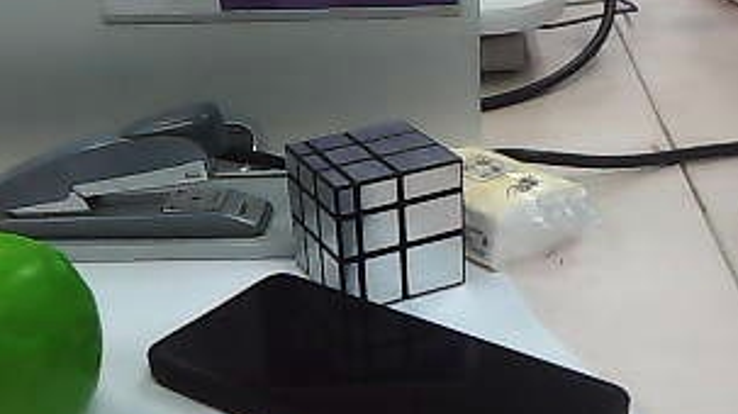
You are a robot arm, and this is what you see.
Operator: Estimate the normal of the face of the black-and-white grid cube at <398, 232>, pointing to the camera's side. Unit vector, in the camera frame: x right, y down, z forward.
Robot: [0.39, 0.33, -0.86]
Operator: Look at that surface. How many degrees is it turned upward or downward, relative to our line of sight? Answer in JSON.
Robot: {"direction": "down", "degrees": 23}
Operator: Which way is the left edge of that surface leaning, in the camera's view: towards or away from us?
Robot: towards
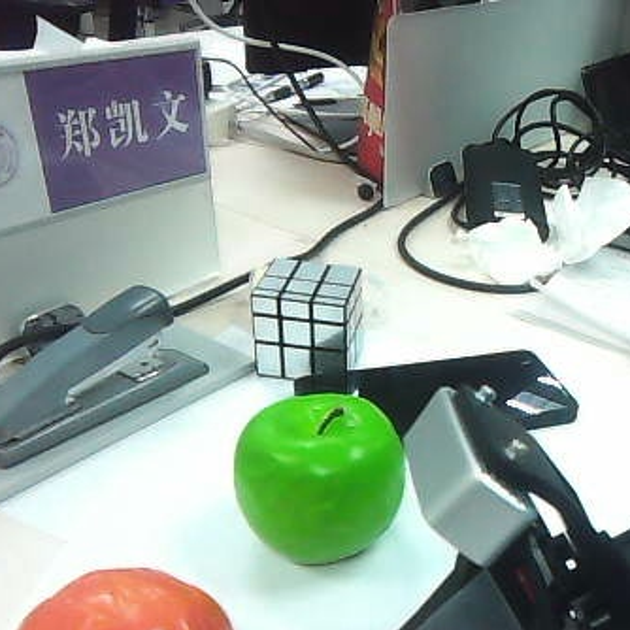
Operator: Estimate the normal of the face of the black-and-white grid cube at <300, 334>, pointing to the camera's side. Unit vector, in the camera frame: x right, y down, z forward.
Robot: [-0.20, 0.45, -0.87]
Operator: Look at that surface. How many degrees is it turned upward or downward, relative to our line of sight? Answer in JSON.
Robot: {"direction": "down", "degrees": 29}
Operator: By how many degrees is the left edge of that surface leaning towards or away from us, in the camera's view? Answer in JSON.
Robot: {"direction": "away", "degrees": 14}
